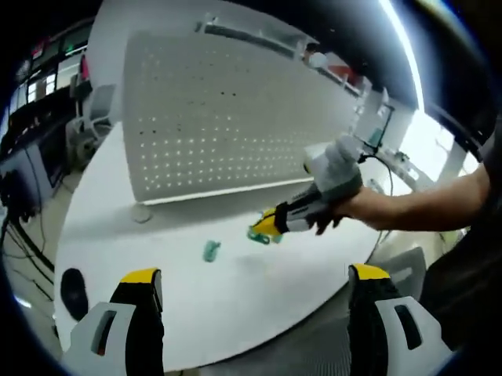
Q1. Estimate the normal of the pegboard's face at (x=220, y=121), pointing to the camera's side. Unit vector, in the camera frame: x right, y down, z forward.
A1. [0.47, 0.60, -0.65]

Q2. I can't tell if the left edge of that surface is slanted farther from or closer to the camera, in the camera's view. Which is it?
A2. closer

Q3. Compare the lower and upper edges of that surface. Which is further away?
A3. lower

